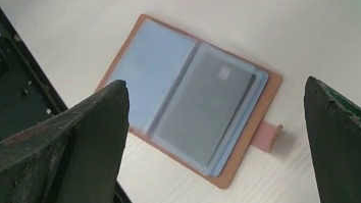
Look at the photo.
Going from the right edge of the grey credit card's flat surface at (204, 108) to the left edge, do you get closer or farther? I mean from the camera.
Farther.
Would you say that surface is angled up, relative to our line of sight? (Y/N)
Y
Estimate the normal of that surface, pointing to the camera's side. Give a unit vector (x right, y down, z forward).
x=-0.38, y=-0.24, z=-0.89
